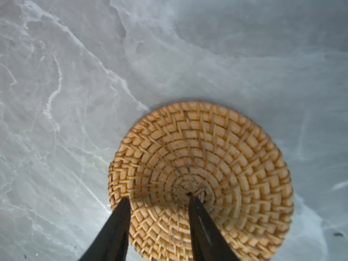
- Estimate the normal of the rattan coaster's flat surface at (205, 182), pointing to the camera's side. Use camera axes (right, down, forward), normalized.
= (-0.13, 0.17, -0.98)
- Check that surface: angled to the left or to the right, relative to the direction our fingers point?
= left
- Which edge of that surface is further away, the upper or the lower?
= lower
